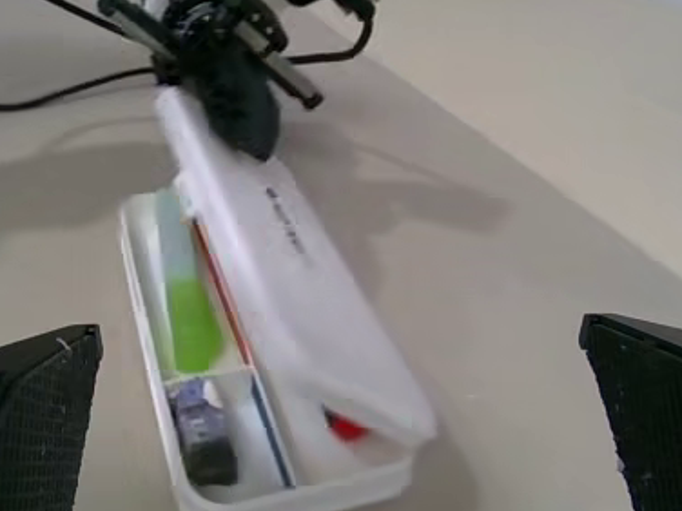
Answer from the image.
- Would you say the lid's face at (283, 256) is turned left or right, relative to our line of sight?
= Right
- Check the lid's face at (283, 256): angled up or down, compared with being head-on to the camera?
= Up
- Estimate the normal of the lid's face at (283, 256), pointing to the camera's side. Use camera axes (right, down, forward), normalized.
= [0.60, -0.70, -0.39]
